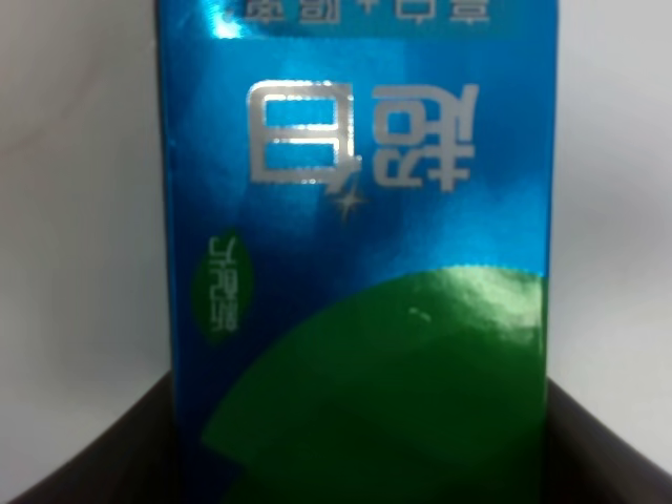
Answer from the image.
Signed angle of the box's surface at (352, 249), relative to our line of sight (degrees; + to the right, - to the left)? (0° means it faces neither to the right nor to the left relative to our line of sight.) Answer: 3
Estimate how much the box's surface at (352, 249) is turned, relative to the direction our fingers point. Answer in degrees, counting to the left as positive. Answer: 0
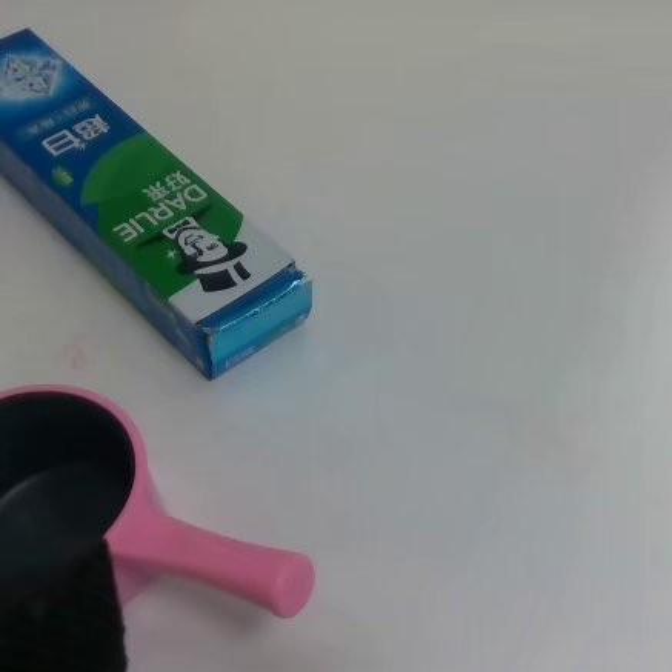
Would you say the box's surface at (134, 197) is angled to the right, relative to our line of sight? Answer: no
